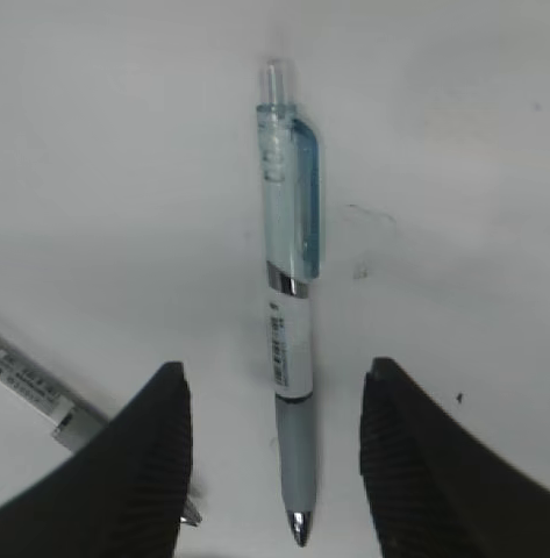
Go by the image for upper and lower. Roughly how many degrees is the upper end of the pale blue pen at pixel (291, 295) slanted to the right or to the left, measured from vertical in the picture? Left by 2°
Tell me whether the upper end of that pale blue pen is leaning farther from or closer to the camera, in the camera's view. Closer
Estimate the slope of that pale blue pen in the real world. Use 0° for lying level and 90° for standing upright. 1°
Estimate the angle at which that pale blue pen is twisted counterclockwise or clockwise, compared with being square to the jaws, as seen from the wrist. CCW by 3°
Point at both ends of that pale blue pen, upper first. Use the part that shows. (282, 60) and (300, 545)
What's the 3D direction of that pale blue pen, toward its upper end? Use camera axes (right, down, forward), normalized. x=-0.04, y=-0.95, z=-0.30
